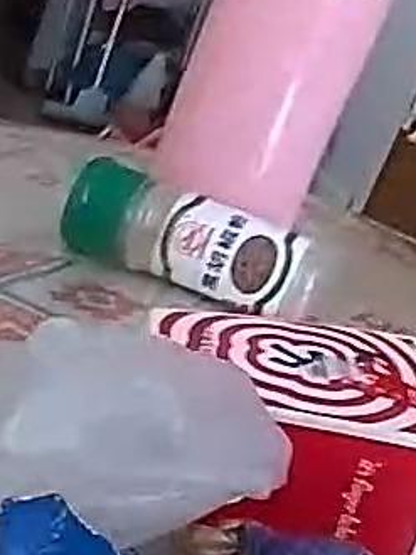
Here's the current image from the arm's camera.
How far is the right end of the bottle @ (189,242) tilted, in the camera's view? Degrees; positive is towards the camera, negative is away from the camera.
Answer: 10
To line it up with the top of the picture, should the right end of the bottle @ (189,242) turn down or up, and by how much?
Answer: turn it 20 degrees up
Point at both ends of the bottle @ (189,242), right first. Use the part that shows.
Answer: (311,289) and (66,201)
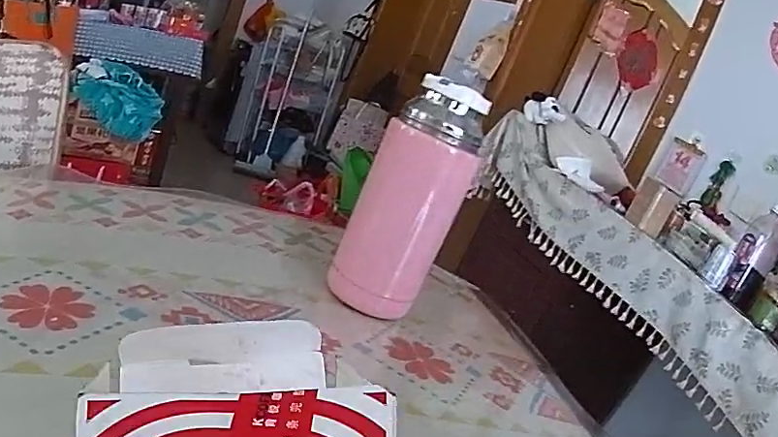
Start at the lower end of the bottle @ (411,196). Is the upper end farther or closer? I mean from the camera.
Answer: closer
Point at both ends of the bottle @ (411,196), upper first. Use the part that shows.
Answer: (458,82) and (362,311)
